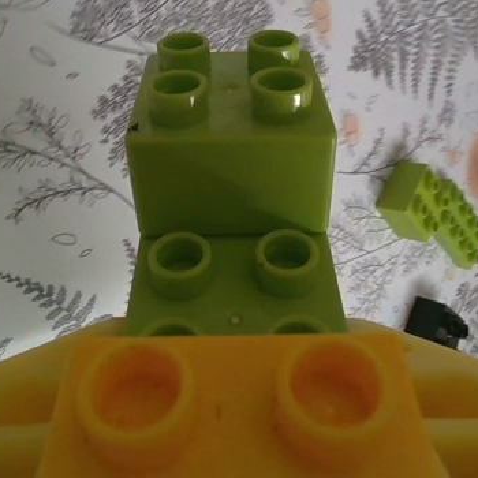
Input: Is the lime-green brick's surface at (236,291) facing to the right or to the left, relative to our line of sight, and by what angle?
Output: 3 deg to the left
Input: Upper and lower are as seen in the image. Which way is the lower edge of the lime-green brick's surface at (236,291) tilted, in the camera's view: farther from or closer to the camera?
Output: closer to the camera
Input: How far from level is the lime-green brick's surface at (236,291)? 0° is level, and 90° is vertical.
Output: 68 deg
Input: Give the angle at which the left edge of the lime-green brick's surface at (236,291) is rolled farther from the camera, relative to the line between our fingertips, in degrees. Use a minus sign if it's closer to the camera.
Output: 2
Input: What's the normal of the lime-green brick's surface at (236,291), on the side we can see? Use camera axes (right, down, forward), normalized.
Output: x=-0.03, y=-0.69, z=-0.72
